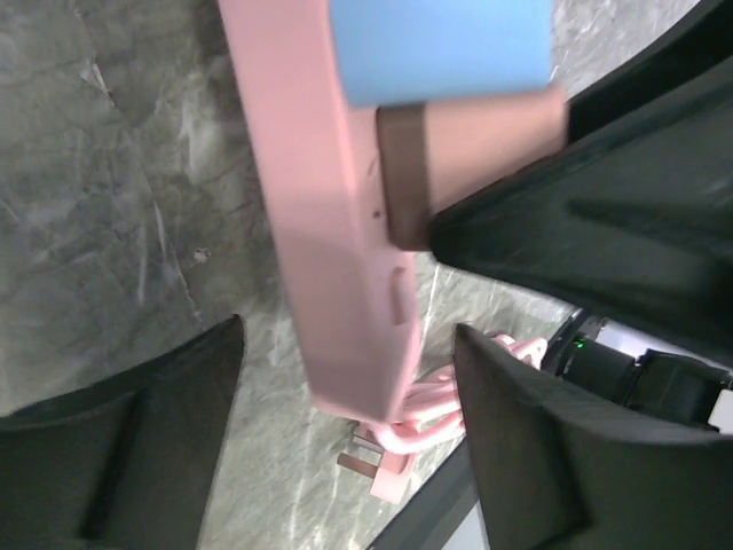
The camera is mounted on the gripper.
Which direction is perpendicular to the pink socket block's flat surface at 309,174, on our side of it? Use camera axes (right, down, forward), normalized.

x=-0.32, y=0.46, z=-0.83

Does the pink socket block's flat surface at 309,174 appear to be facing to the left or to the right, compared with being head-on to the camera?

left

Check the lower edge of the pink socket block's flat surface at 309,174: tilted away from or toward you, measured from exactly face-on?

away

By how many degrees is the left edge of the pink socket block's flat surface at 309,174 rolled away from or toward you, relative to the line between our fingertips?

18° away

